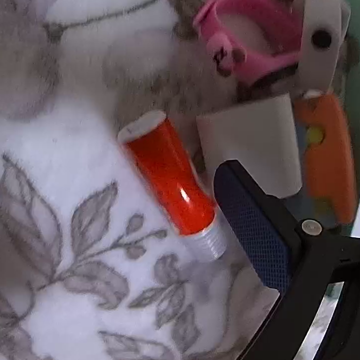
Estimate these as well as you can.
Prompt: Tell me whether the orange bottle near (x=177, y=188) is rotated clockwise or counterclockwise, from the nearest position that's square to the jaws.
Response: Counterclockwise

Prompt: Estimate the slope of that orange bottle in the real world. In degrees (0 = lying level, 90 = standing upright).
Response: 8°

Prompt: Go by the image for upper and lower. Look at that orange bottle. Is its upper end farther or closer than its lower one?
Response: Closer

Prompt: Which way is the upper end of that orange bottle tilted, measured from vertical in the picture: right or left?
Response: Left

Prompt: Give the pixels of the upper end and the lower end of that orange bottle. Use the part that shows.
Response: (x=138, y=118) and (x=215, y=259)

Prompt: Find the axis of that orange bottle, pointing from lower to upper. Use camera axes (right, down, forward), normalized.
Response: [-0.42, -0.76, -0.50]

